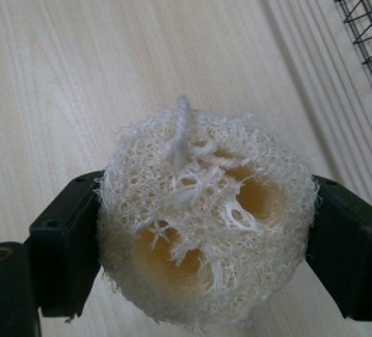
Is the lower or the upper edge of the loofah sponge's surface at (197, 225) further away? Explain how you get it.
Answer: Normal (right, down, forward): (0.05, 0.17, -0.98)
Result: The lower edge.
